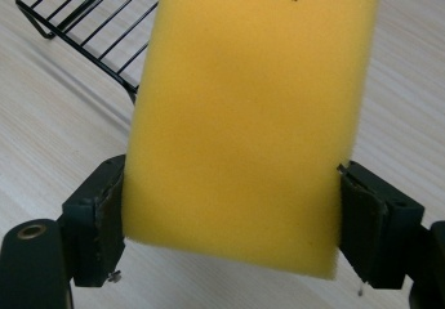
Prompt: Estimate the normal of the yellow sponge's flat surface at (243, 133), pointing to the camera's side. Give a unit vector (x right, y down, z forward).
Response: x=0.06, y=0.00, z=-1.00

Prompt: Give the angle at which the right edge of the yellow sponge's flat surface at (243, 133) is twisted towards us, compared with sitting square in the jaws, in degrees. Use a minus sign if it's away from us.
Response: 1

